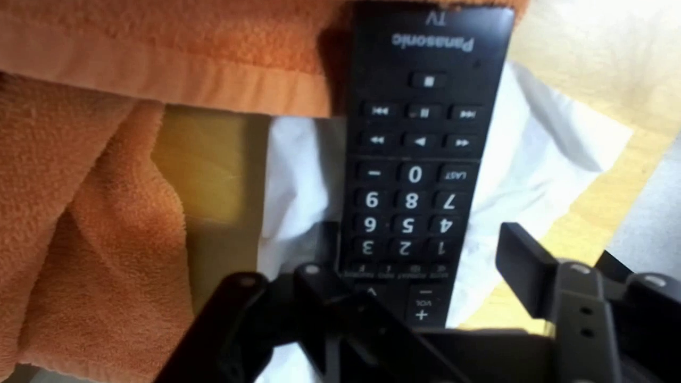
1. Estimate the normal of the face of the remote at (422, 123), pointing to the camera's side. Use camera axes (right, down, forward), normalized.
[0.07, 0.47, -0.88]
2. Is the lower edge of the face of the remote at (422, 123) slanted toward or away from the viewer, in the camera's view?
away
